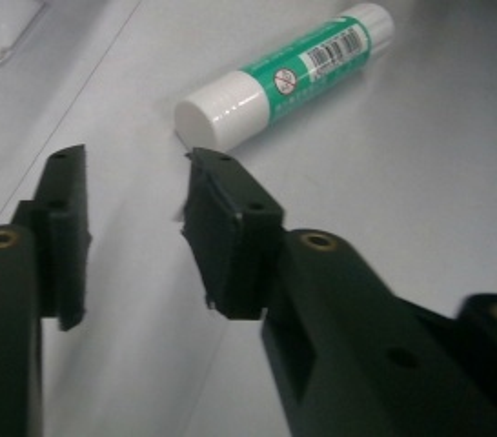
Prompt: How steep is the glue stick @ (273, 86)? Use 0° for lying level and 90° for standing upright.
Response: 3 degrees

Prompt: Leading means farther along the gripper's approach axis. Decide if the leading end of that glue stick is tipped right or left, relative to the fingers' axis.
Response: Right

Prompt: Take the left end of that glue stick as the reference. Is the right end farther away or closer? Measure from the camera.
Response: Farther away

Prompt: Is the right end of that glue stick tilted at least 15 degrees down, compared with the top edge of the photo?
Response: Nope

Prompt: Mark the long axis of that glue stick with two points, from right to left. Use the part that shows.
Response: (391, 20) and (180, 138)

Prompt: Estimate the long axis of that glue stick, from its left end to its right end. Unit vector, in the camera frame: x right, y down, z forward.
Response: [0.74, -0.50, 0.45]

